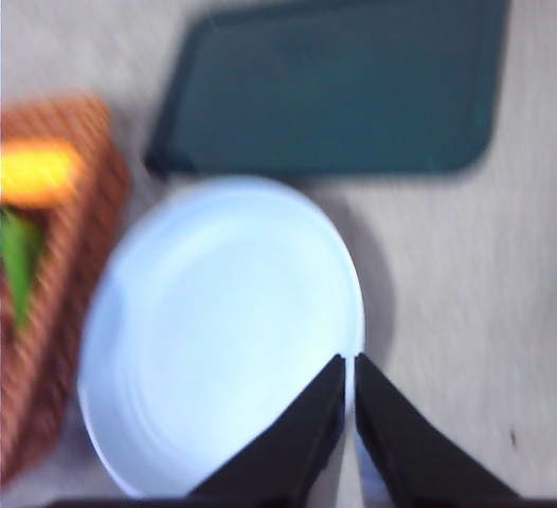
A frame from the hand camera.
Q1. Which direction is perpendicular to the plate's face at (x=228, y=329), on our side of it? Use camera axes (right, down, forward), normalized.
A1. (-0.50, -0.30, -0.81)

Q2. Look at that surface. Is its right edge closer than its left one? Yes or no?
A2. yes

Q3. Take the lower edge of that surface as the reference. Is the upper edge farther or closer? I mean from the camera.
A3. farther

